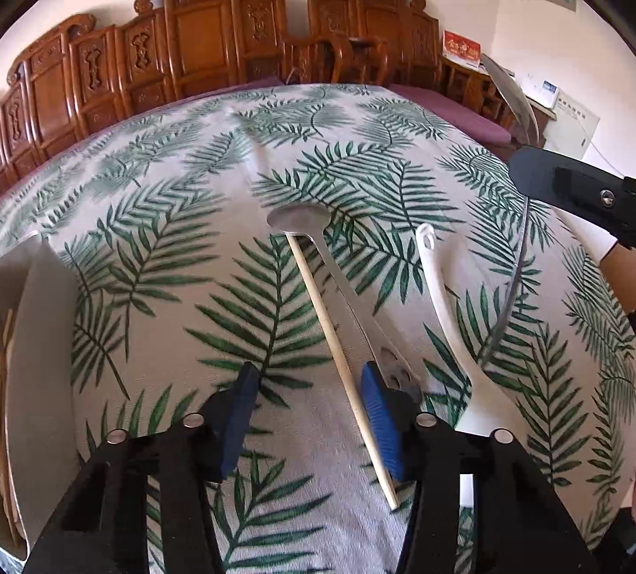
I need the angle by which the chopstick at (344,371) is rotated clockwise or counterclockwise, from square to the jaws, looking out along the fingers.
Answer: 25 degrees counterclockwise
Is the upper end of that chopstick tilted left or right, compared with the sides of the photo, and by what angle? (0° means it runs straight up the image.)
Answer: 21 degrees left
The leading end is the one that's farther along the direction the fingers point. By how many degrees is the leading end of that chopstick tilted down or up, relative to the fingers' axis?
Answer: 44 degrees up
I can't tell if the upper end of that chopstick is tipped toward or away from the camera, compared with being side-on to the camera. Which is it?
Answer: away
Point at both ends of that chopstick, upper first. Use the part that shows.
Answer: (290,232) and (395,508)
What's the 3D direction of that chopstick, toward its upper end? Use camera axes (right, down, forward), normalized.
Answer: [-0.32, -0.79, 0.52]
